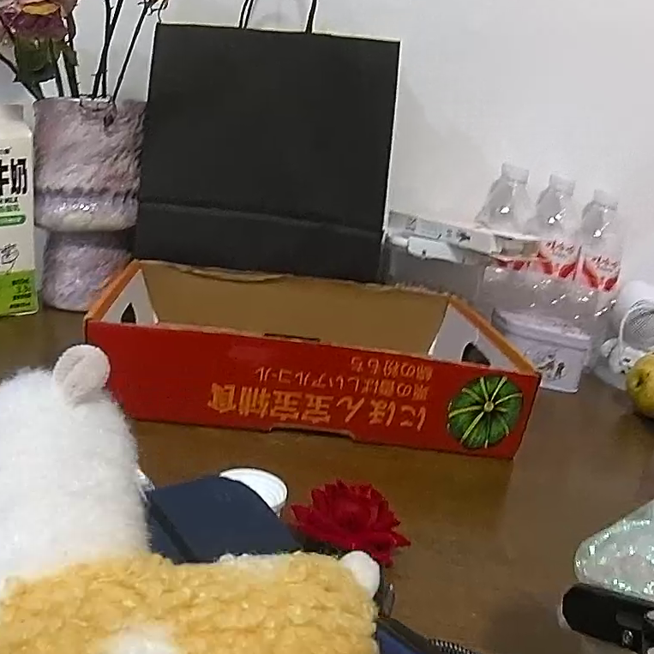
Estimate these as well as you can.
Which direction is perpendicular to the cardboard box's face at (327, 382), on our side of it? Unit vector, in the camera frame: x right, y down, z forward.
x=0.11, y=0.32, z=-0.94
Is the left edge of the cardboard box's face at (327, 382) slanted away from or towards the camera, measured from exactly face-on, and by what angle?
7° towards.
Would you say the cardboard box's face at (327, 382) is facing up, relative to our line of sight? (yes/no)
No.
